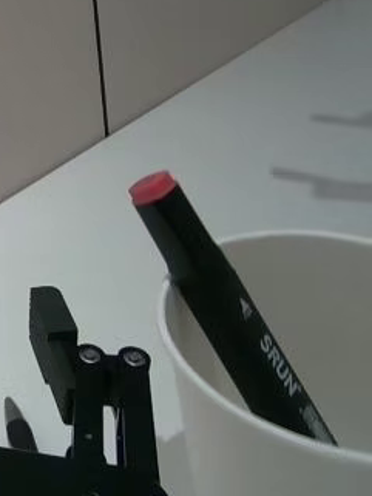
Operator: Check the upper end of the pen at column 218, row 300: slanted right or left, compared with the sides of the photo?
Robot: Left.
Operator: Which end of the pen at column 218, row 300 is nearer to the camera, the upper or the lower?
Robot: Upper.
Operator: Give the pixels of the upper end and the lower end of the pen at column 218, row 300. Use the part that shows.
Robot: column 146, row 177 and column 307, row 451
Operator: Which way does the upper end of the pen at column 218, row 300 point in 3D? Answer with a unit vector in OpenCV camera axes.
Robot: [-0.43, -0.84, -0.34]
